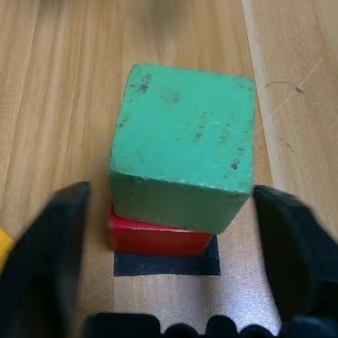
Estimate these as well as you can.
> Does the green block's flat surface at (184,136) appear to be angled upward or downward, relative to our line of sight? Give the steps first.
Normal (right, down, forward): [0.03, -0.40, -0.92]
Result: Up
